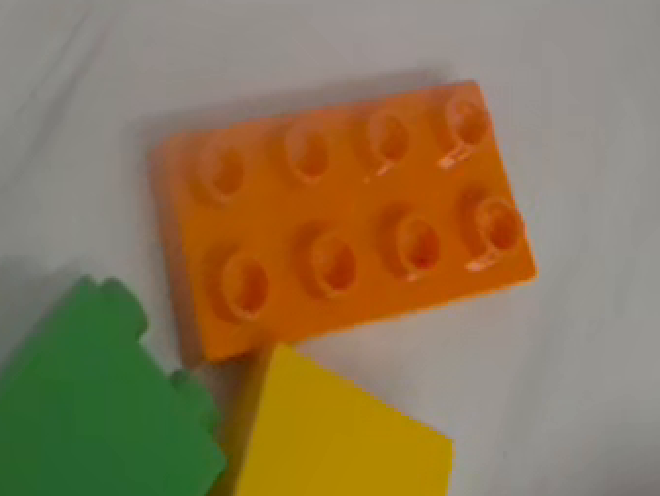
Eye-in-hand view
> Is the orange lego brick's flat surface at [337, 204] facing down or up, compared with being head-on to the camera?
Up.
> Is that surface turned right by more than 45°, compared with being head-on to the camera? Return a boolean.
False
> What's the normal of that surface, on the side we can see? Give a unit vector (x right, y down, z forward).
x=0.39, y=-0.23, z=-0.89
